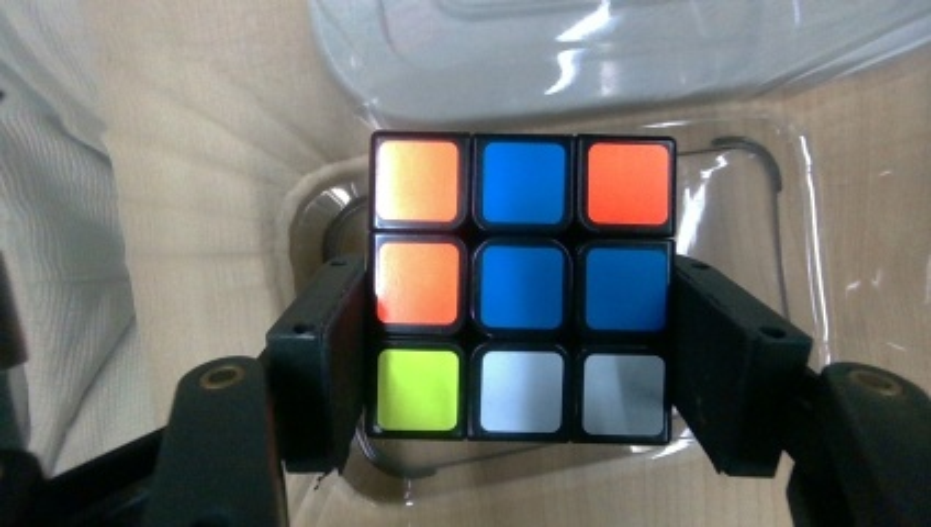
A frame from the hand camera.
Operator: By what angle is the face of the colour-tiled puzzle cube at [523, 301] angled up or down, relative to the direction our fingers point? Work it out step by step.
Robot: Normal (right, down, forward): x=-0.01, y=-0.01, z=-1.00
Fingers: x=-0.01, y=-0.31, z=0.95
Result: 18 degrees up
